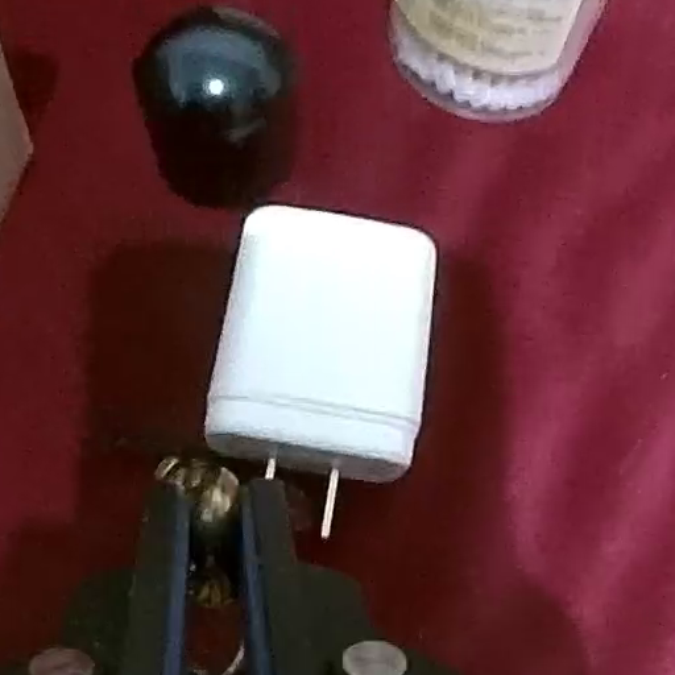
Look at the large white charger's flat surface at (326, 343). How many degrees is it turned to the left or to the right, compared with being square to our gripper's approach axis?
to the left by 3 degrees
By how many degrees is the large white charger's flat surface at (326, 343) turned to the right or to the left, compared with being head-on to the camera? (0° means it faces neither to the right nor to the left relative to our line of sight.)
to the right by 5 degrees
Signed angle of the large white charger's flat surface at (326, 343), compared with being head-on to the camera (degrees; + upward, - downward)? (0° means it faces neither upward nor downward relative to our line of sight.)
19
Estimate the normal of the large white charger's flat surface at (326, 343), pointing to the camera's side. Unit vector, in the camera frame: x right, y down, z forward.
x=0.10, y=-0.33, z=-0.94
